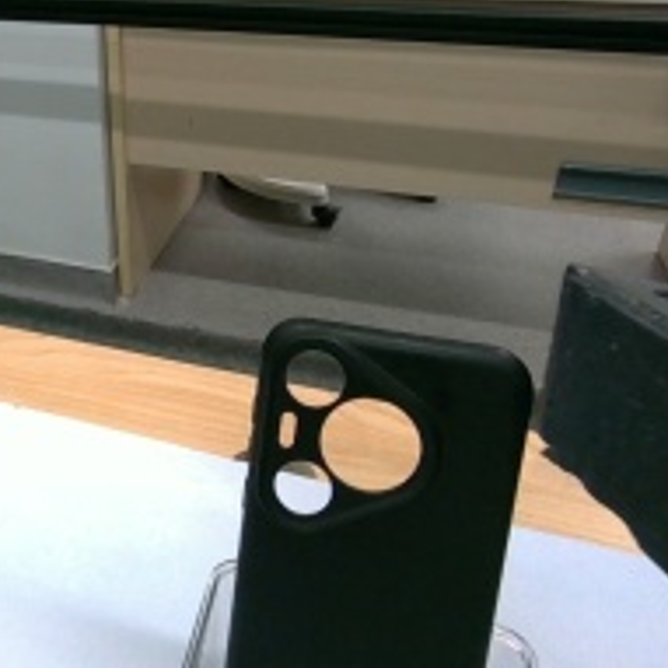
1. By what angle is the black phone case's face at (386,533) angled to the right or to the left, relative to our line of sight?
1° to the left
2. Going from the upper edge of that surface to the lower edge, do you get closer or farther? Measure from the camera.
Farther
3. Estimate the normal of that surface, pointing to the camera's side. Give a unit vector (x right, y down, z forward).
x=-0.05, y=0.22, z=-0.97
